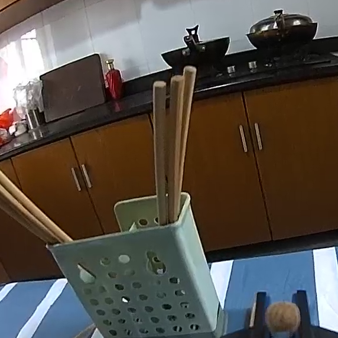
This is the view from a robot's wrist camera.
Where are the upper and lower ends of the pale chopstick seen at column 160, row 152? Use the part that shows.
column 160, row 81 and column 163, row 224

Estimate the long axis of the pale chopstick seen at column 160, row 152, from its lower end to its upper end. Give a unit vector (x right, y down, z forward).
(-0.01, -0.75, -0.66)

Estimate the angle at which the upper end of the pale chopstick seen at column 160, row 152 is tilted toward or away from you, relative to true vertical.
toward by 28 deg

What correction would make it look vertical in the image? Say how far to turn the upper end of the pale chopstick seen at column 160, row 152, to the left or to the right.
turn it right by 1 deg

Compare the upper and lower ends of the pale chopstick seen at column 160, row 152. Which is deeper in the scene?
lower

